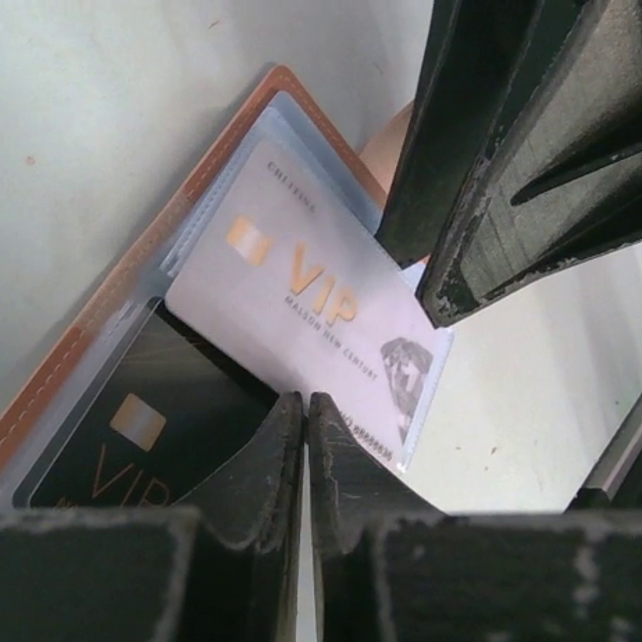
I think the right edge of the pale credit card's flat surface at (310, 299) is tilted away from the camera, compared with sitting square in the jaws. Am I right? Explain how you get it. Normal (right, down, forward): (0.65, -0.16, -0.74)
Line between the fingertips: (1.00, -0.01, 0.01)
Result: yes
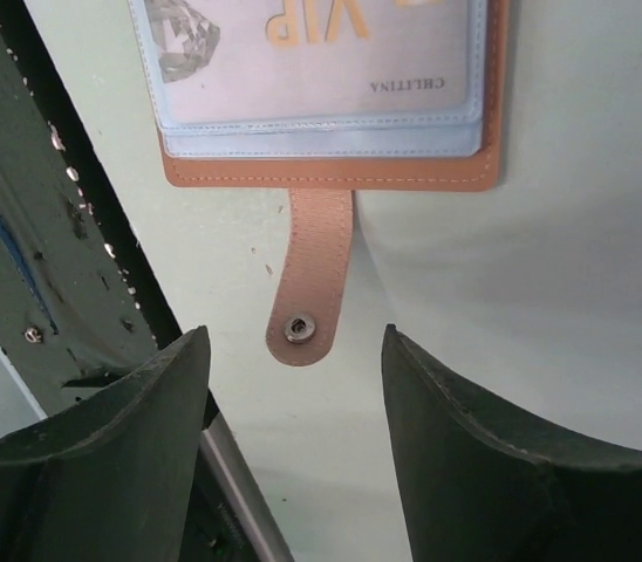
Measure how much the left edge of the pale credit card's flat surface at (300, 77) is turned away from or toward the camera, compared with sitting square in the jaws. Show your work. Normal (right, down, forward): (-0.39, 0.49, -0.78)
Line between the fingertips: (1.00, 0.00, 0.05)
Result: away by 25 deg
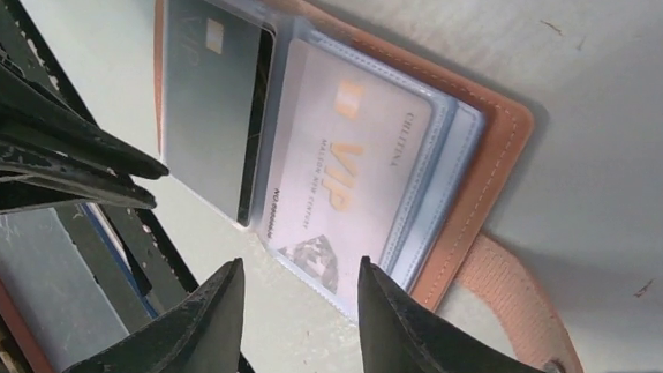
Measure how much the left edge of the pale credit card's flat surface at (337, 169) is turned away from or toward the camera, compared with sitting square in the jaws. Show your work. Normal (right, down, forward): (-0.62, 0.31, -0.72)
Line between the fingertips: (1.00, 0.00, 0.06)
Result: away by 41 deg
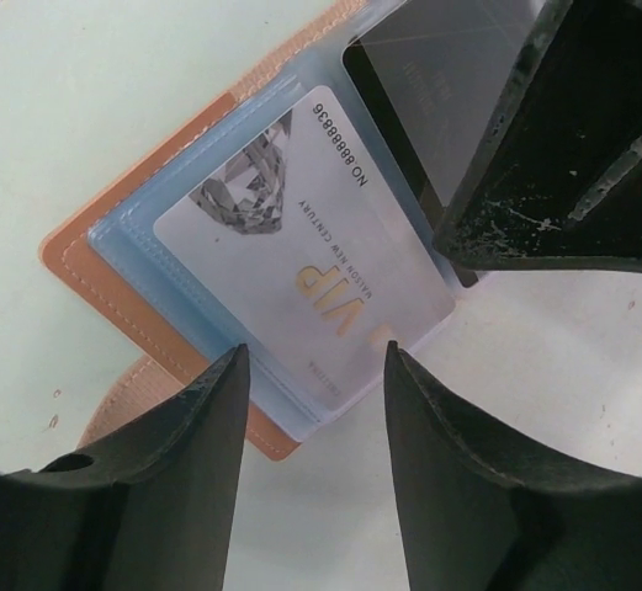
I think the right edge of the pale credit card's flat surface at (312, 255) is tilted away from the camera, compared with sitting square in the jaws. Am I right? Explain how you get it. Normal (right, down, forward): (0.43, 0.37, -0.82)
Line between the fingertips: (1.00, 0.00, 0.01)
Result: yes
